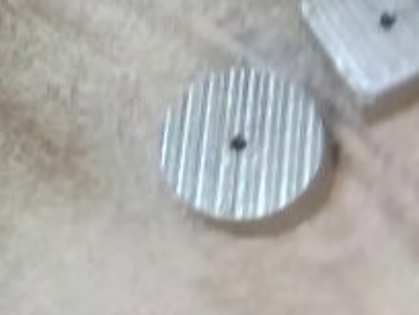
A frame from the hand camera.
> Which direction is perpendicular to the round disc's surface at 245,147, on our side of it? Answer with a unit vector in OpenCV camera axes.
[-0.19, -0.27, -0.94]
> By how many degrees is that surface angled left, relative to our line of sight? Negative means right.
10
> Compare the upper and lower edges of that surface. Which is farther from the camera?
The upper edge.
